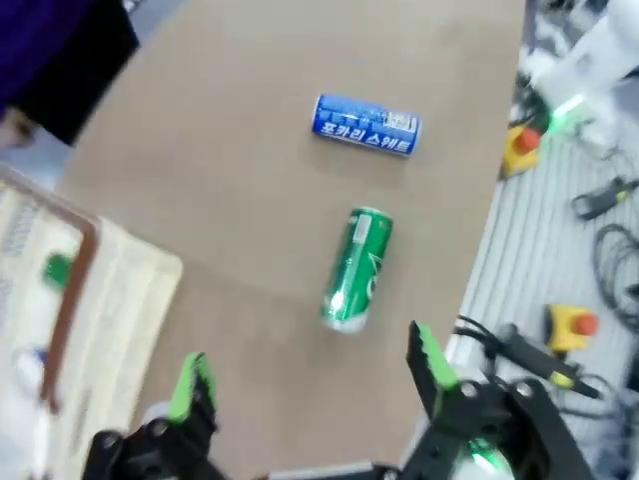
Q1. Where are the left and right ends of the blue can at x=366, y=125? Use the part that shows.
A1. x=314, y=112 and x=418, y=140

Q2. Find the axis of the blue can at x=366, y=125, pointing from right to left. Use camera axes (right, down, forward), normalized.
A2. [-0.97, -0.24, -0.02]

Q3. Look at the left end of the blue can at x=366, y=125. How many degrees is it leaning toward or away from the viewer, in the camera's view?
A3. Toward by 4°

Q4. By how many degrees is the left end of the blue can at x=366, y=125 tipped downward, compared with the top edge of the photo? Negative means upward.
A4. -15

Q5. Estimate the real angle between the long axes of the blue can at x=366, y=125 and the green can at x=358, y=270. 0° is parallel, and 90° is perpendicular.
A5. 86°

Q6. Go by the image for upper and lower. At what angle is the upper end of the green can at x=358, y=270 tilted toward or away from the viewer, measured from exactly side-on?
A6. Away by 5°

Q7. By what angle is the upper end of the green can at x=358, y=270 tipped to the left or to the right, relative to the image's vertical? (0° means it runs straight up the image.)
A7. Right by 17°

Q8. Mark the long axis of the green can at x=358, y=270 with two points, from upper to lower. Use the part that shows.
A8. x=376, y=209 and x=339, y=330

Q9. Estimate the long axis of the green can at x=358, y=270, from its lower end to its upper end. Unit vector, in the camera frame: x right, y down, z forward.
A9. [0.30, -0.94, 0.13]

